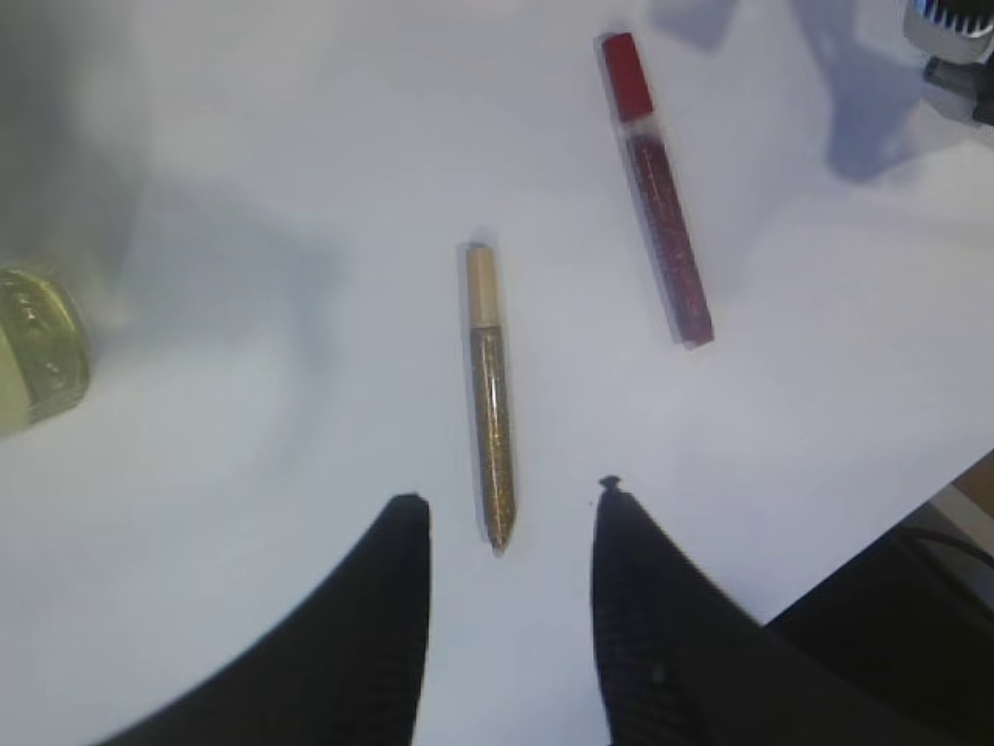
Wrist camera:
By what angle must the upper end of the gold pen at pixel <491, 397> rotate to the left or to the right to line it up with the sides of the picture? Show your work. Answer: Ends: upper <478, 244>; lower <503, 555>
Result: turn it to the right by 5°
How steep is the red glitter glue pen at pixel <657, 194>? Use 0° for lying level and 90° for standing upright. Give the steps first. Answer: Ends: upper <614, 34>; lower <698, 345>
Axis, lower to upper (right, down, forward): x=-0.29, y=-0.94, z=-0.15
Up: x=0.09, y=0.16, z=-0.98
Result: 2°
